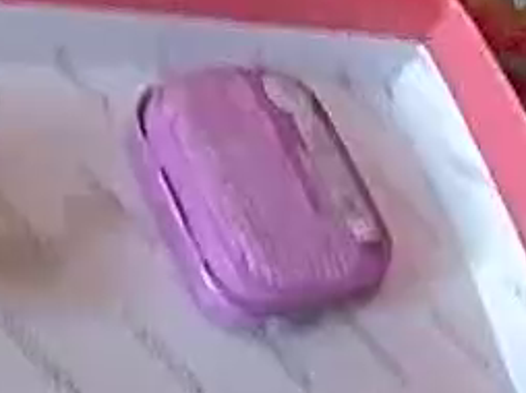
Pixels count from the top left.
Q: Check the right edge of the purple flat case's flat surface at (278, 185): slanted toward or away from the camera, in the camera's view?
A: away
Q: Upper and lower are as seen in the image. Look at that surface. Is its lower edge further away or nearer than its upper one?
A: nearer
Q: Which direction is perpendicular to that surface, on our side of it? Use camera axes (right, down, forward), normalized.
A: x=0.44, y=-0.57, z=-0.69
